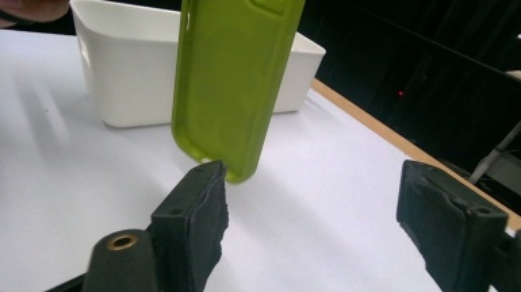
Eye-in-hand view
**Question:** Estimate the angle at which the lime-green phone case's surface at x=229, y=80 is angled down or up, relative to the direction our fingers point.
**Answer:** 5° down.

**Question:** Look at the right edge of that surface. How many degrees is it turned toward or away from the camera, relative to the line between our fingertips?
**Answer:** 33° toward the camera.

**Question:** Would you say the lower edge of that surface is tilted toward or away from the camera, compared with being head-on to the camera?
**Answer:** Away from the camera.

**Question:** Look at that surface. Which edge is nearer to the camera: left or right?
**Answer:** The right edge.

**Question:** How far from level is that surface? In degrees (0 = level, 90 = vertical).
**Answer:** 88°.

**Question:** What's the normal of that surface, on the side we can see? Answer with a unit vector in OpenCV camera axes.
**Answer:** (-0.61, 0.28, -0.74)

